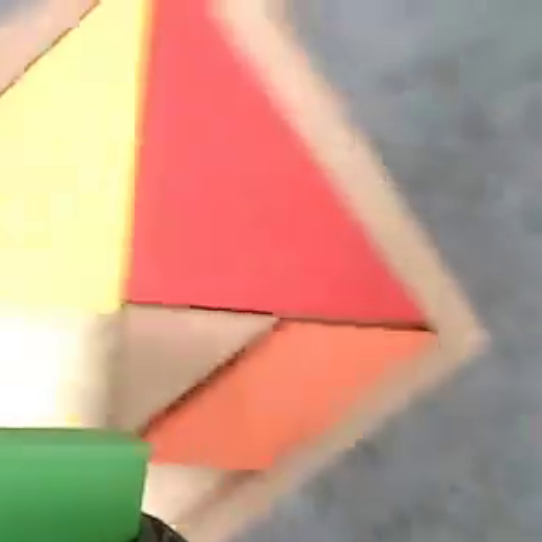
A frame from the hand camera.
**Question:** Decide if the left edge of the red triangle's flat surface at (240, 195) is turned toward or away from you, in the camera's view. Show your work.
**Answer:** Normal (right, down, forward): x=0.37, y=0.16, z=-0.91
Result: Toward

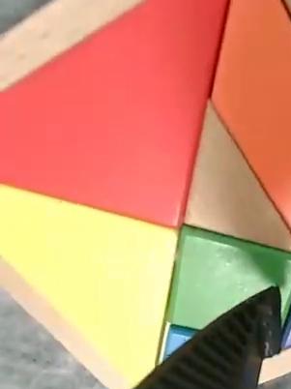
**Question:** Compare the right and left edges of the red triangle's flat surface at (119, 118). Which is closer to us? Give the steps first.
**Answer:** Normal (right, down, forward): x=-0.34, y=0.43, z=-0.83
Result: Right

